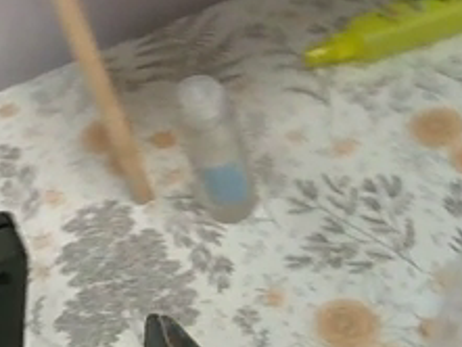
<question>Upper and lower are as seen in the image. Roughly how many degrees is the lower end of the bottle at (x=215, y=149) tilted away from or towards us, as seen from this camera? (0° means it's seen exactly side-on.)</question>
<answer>37° away from us</answer>
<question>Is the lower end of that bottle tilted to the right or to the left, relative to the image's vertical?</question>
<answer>To the right</answer>
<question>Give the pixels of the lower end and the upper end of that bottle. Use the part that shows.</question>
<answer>(x=235, y=222) and (x=195, y=76)</answer>
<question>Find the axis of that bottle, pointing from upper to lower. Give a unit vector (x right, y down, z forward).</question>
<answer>[0.20, 0.76, 0.62]</answer>
